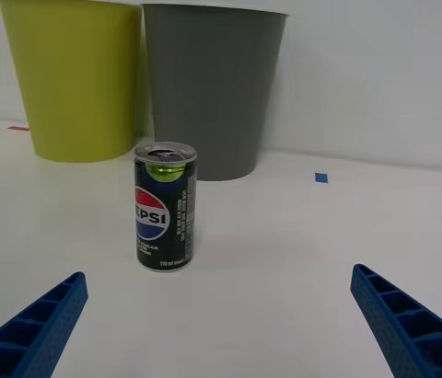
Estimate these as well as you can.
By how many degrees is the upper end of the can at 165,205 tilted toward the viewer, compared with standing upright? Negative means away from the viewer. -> -1
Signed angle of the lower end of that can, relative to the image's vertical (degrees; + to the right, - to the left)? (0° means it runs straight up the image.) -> 1
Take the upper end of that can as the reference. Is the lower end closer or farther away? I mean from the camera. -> farther away
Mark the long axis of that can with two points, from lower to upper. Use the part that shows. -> 166,271 and 164,142
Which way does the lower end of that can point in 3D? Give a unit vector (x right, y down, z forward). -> x=-0.04, y=0.92, z=0.40
